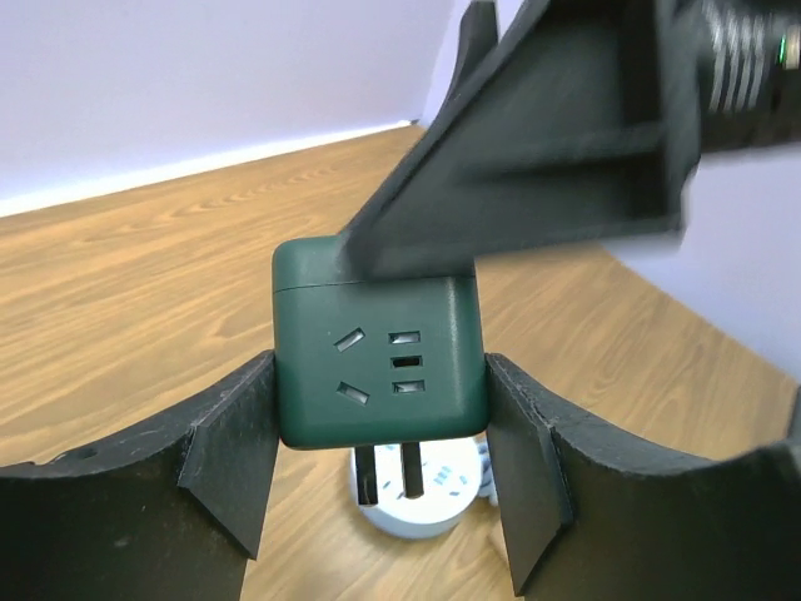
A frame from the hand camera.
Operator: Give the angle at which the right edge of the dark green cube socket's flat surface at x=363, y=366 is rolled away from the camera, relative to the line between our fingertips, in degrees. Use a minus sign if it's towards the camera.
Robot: -1
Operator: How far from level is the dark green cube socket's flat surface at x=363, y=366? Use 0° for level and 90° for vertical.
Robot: 41 deg
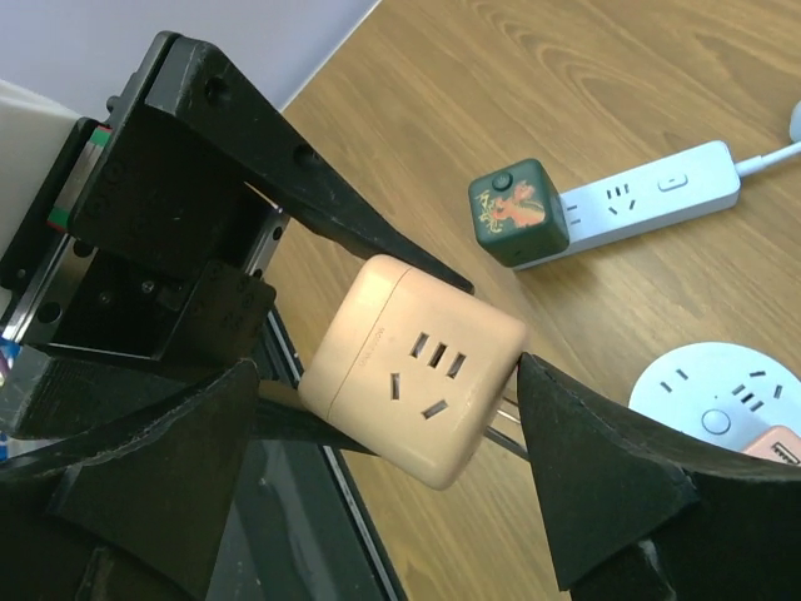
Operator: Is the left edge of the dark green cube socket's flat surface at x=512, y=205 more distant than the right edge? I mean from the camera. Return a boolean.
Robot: true
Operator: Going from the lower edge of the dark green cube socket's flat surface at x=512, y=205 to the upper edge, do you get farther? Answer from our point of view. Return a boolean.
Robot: true
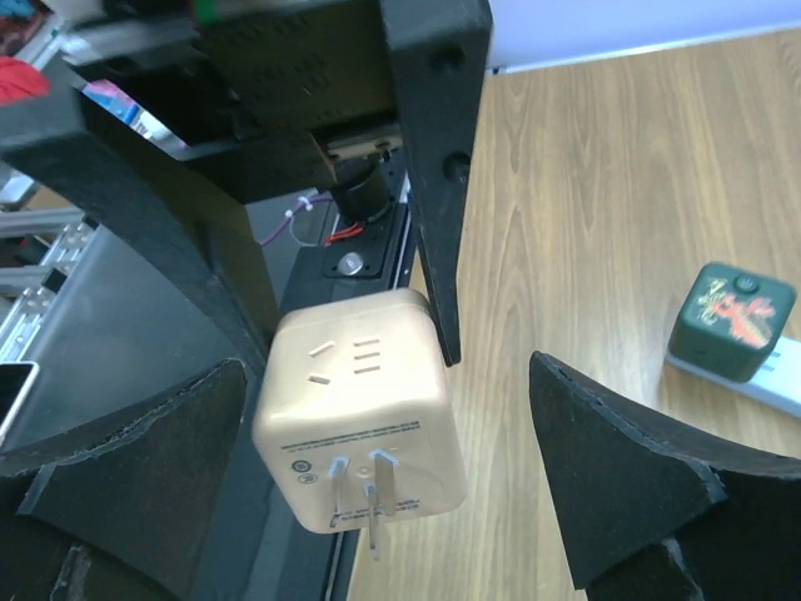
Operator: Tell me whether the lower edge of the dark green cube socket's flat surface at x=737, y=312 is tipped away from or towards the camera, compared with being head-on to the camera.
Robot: towards
